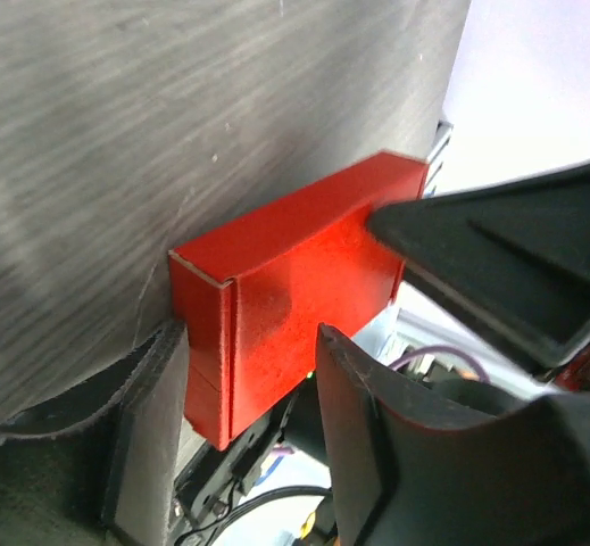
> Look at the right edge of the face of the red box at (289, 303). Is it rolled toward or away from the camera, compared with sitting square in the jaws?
away
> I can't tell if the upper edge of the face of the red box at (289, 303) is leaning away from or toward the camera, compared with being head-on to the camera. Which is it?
toward
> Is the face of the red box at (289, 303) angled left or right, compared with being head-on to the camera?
right
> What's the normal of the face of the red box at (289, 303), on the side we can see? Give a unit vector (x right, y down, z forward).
x=0.77, y=0.42, z=-0.48
